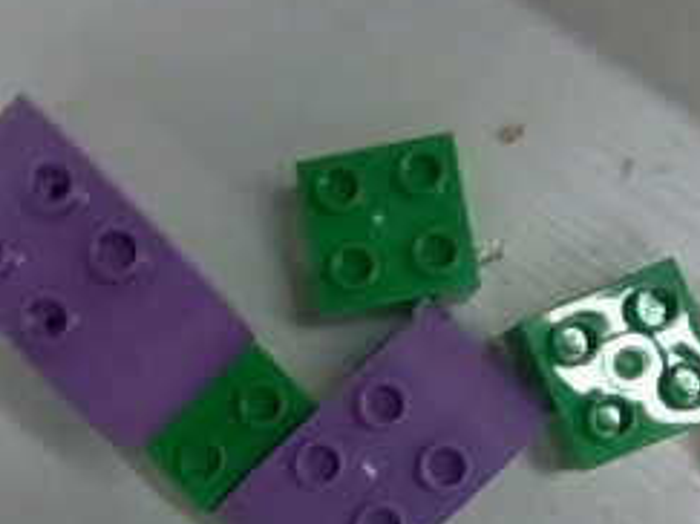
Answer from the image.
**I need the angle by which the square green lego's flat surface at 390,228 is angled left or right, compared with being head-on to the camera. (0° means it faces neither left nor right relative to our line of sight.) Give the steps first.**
Normal (right, down, forward): [-0.04, -0.12, -0.99]
Result: 0 degrees.

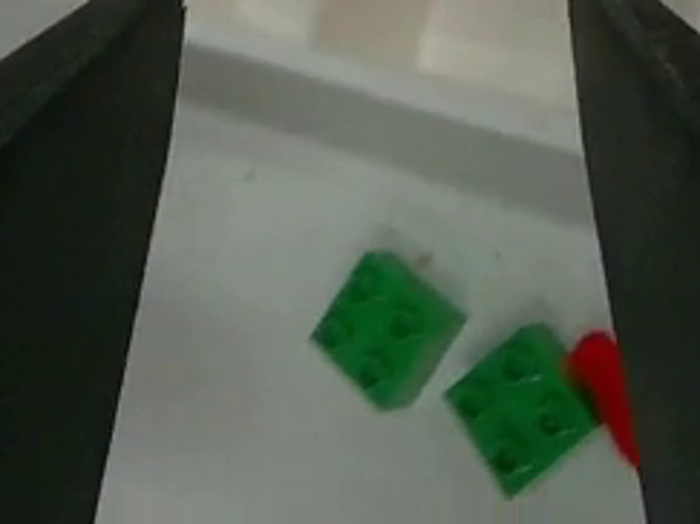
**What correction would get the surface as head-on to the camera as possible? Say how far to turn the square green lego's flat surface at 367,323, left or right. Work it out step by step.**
Normal (right, down, forward): [-0.44, -0.02, -0.90]
Result: Turn it 25 degrees right.

